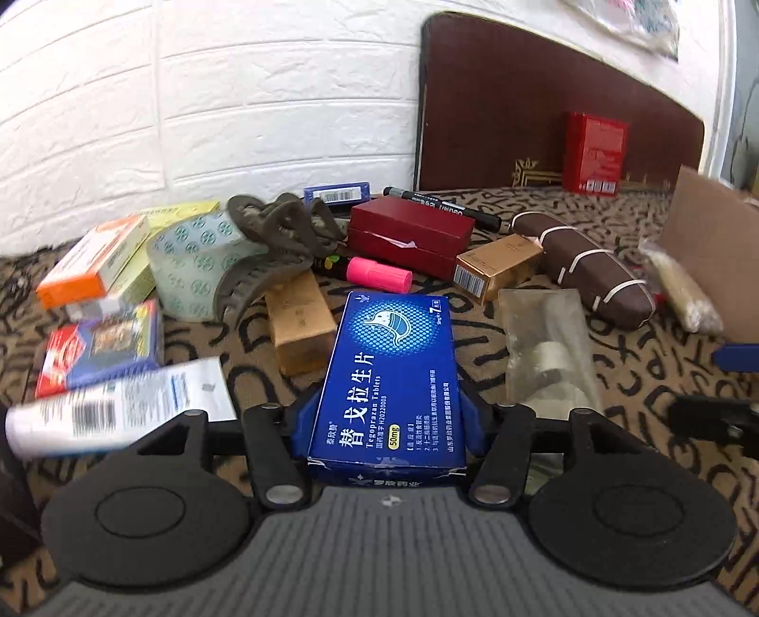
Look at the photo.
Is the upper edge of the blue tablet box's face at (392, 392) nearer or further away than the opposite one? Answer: further away
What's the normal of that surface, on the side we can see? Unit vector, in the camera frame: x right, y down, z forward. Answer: x=-0.01, y=-0.80, z=-0.60
